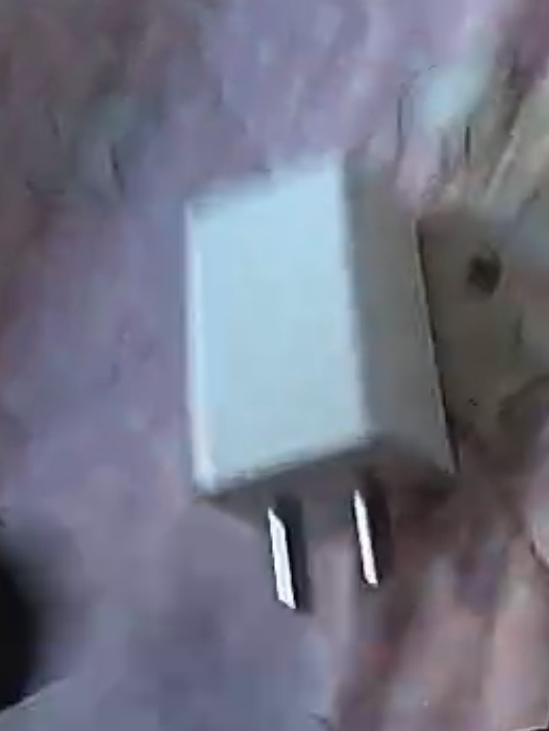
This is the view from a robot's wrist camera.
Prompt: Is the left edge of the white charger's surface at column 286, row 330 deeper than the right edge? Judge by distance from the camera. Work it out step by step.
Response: Normal (right, down, forward): (-0.54, -0.36, -0.76)
Result: Yes.

